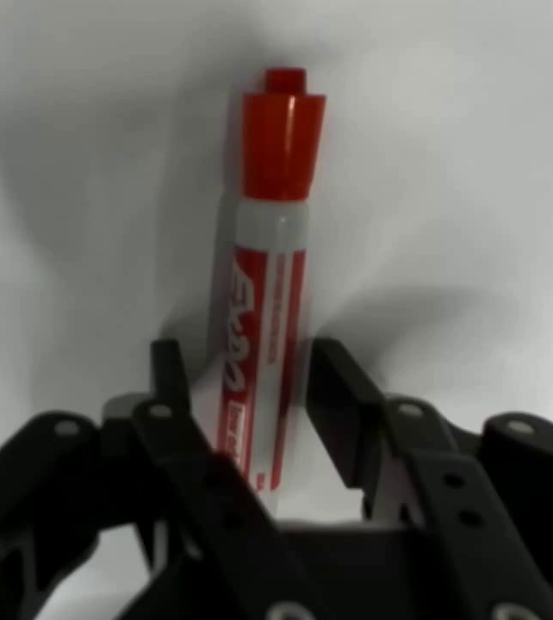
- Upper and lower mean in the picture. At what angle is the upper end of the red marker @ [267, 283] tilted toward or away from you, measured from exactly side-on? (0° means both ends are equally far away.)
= 21° toward
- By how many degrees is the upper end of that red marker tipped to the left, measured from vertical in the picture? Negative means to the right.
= -5
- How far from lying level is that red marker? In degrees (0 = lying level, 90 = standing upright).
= 2°
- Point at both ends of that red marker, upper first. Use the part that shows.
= [287, 68] and [247, 489]
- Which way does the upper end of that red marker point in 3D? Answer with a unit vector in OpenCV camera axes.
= x=0.09, y=-0.93, z=-0.36
